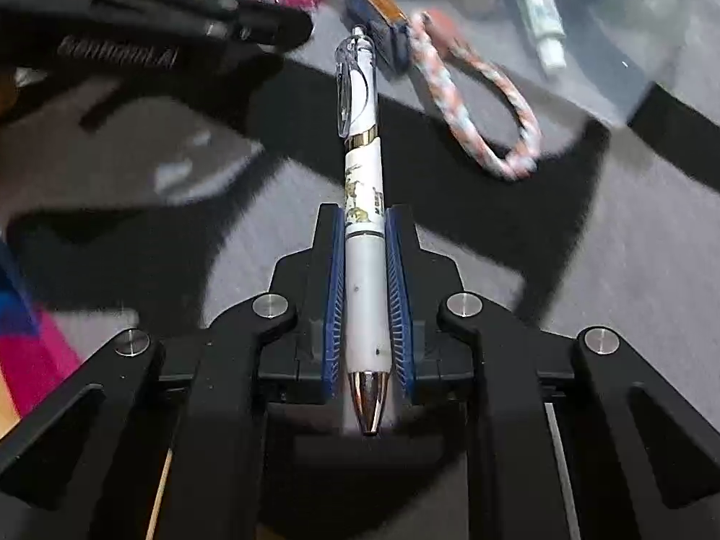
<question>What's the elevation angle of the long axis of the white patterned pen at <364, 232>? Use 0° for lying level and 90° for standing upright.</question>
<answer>4°</answer>
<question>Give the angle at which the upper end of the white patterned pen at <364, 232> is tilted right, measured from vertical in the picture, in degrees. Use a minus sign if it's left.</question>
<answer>-2</answer>
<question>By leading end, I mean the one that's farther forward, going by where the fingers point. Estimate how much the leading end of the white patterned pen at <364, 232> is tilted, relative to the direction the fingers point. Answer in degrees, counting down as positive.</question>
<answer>-33</answer>
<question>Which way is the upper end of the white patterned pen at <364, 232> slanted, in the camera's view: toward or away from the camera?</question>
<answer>away</answer>
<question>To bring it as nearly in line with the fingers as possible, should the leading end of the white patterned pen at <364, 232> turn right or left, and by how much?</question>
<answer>turn it right by 2°</answer>
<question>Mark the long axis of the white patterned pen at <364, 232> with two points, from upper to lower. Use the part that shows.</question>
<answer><356, 27> and <371, 435></answer>
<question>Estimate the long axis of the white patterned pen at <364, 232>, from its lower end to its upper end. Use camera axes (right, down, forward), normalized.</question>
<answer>[-0.03, -0.93, 0.36]</answer>
